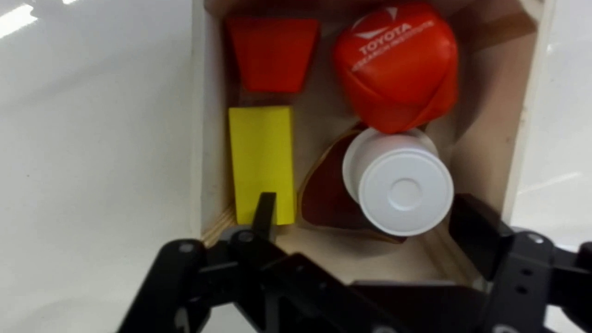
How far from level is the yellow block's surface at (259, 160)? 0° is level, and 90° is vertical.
5°
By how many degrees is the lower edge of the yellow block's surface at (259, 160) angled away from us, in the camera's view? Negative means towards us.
10
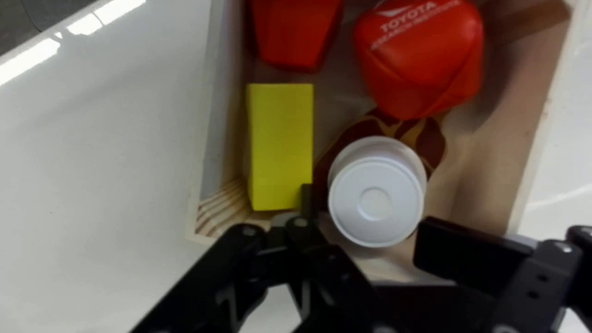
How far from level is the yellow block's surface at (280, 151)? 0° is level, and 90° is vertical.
14°
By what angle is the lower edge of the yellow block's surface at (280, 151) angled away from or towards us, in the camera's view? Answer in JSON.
{"direction": "away", "degrees": 6}
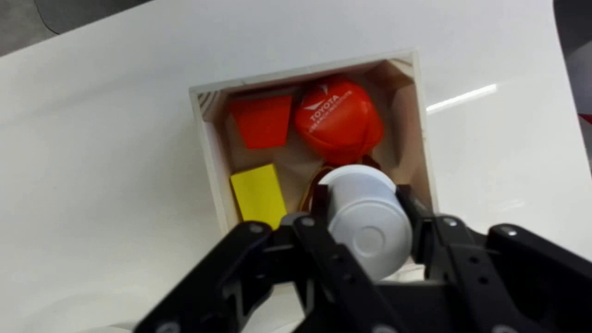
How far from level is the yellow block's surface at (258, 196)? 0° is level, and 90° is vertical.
9°
